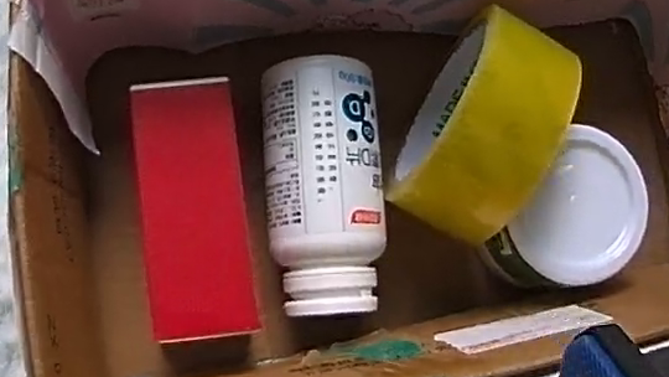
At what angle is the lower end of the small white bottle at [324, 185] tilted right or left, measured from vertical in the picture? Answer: 3° right
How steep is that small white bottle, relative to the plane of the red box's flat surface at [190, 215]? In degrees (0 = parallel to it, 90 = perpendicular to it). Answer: 4°
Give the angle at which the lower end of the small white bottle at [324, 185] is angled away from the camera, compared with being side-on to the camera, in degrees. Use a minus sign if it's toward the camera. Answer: -7
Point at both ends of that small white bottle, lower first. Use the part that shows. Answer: [331, 315] and [315, 55]
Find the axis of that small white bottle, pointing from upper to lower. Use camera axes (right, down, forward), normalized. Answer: (0.06, 0.99, -0.12)
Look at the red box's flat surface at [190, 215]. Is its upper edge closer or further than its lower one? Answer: Further
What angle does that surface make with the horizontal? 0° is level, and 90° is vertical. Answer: 1°
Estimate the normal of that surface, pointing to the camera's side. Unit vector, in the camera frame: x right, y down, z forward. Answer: (0.19, -0.19, -0.96)
